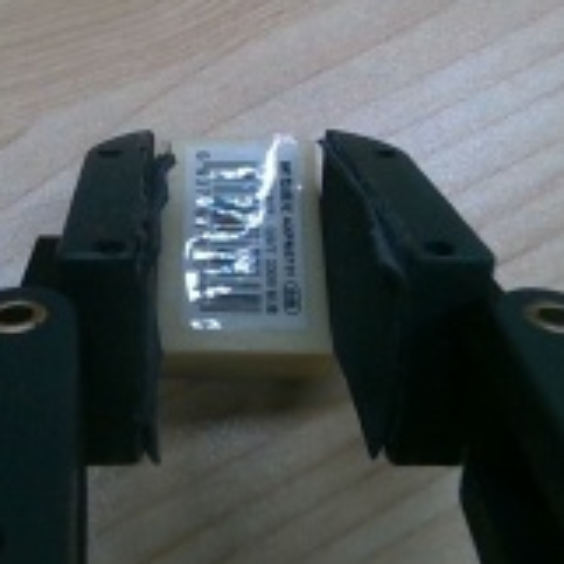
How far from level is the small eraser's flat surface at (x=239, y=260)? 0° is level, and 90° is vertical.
2°
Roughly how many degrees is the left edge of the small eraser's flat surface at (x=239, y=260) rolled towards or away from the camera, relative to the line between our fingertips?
0°
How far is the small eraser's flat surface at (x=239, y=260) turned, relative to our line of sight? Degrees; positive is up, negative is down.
26
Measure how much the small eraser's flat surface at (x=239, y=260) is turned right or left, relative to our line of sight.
6° right
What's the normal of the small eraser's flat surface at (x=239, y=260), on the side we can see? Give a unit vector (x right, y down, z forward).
[0.14, -0.41, -0.90]
